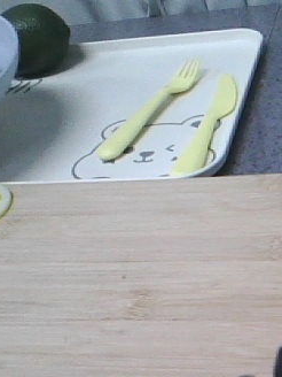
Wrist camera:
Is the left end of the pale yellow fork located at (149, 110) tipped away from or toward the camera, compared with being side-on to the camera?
toward the camera

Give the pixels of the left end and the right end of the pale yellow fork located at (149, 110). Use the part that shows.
(100, 157) and (199, 62)

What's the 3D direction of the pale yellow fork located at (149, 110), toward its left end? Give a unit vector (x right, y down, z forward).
[-0.51, 0.57, -0.64]

